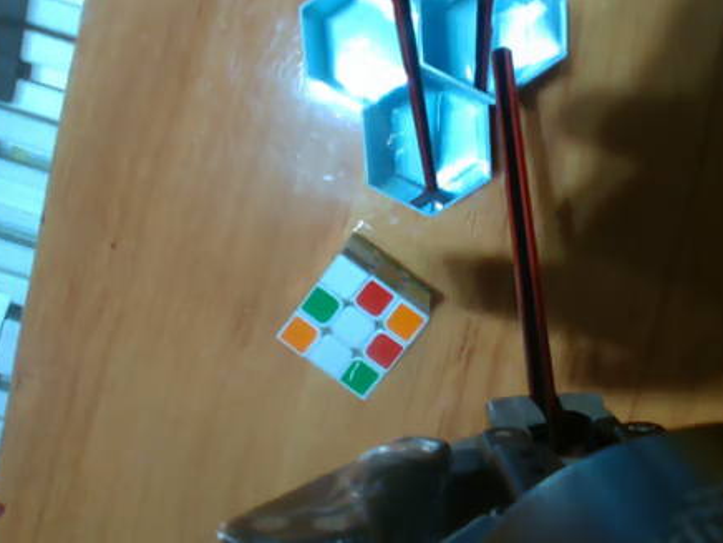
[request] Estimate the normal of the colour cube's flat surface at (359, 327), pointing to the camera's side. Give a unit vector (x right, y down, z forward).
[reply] x=-0.10, y=0.22, z=-0.97
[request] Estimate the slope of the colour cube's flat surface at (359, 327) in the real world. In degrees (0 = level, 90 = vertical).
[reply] 0 deg.
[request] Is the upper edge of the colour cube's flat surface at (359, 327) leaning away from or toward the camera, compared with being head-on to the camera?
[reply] Toward.
